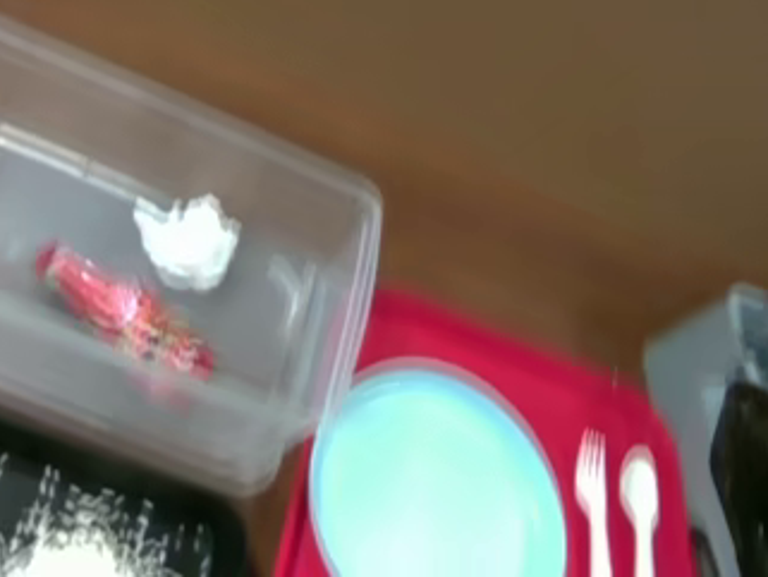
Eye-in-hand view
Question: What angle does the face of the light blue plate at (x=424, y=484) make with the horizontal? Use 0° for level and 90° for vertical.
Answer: 1°.

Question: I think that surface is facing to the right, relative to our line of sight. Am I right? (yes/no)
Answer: Yes.

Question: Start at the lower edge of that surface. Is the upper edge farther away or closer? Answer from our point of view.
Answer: Farther away.

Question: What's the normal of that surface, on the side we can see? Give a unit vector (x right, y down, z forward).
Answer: x=0.41, y=-0.51, z=-0.76

